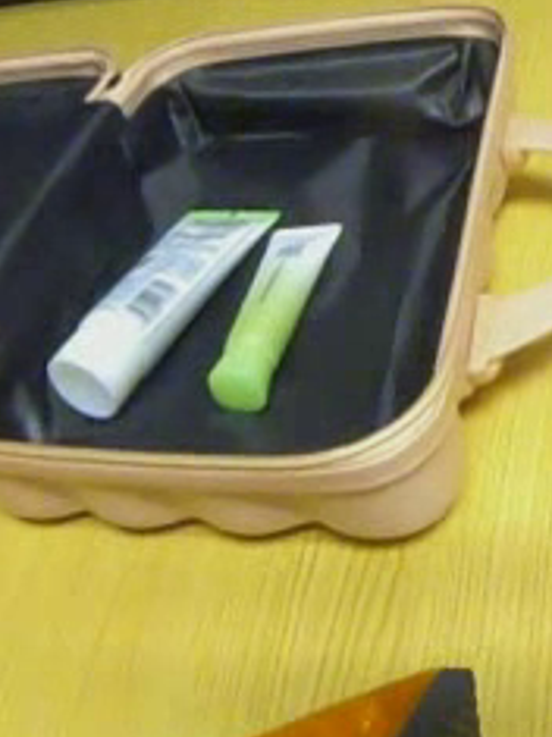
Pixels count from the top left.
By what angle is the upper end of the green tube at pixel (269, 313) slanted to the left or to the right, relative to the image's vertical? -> right by 23°
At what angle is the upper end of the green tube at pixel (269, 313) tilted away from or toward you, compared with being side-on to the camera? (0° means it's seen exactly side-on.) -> away by 42°
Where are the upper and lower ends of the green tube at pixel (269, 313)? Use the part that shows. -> (312, 218) and (229, 409)
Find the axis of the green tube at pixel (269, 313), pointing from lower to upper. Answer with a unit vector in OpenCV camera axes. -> x=0.26, y=-0.74, z=0.62
